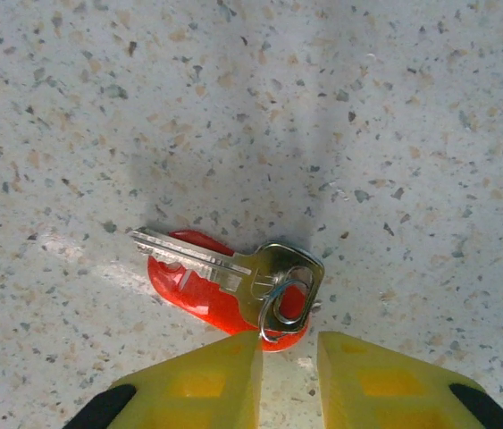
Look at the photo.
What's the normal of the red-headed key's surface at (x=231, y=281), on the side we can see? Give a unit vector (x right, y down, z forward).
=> (-0.16, 0.04, -0.99)
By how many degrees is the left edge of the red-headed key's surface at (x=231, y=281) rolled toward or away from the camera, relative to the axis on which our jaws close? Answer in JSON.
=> {"direction": "away", "degrees": 3}
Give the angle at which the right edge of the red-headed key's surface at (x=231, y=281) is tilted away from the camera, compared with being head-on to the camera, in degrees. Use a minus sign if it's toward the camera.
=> -12
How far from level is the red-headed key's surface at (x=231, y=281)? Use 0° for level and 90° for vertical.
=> 7 degrees
